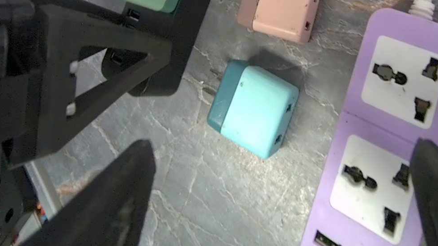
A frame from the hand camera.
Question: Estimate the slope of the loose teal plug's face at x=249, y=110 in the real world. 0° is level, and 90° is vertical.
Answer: 3 deg

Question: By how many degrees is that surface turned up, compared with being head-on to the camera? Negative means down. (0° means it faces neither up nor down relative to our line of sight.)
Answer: -6

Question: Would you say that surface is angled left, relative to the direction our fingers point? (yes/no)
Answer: yes

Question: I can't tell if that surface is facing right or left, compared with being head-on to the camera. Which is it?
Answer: left

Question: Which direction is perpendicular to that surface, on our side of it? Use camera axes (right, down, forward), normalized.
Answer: x=-0.48, y=0.11, z=-0.87

